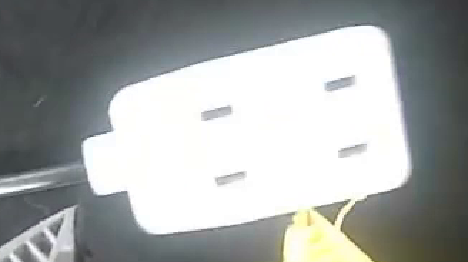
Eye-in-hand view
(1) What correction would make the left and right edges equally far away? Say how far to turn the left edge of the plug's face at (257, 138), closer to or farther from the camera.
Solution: turn it farther from the camera by 5 degrees
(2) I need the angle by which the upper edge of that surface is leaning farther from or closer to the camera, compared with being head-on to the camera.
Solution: closer by 8 degrees
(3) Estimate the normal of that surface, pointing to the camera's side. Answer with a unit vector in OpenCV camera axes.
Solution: x=0.06, y=0.12, z=-0.99
